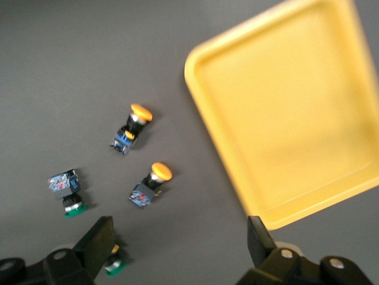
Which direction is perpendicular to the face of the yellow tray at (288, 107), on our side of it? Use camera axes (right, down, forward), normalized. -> x=0.01, y=0.20, z=-0.98
